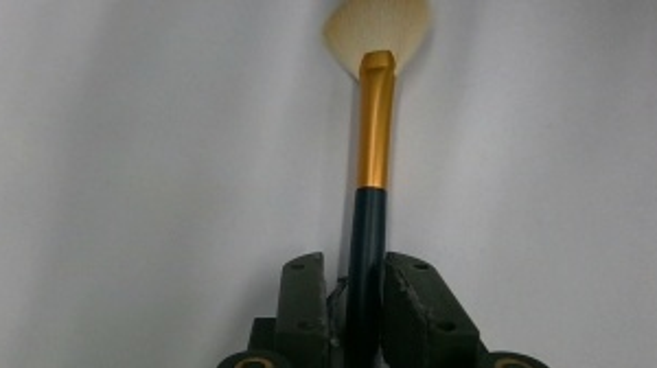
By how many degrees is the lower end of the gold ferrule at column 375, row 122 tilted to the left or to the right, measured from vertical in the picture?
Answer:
3 degrees to the left.
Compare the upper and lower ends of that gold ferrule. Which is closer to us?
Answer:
The lower end.
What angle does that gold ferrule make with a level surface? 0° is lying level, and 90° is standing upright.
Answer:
1 degree.
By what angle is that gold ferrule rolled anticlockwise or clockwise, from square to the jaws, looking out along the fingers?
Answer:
4 degrees clockwise.
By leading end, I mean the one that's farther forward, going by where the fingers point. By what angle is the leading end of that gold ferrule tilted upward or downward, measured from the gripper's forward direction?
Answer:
65 degrees upward.
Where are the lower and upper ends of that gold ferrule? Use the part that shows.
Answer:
column 371, row 187 and column 378, row 51
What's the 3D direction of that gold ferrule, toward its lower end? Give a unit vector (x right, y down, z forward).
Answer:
(-0.06, 0.96, -0.28)
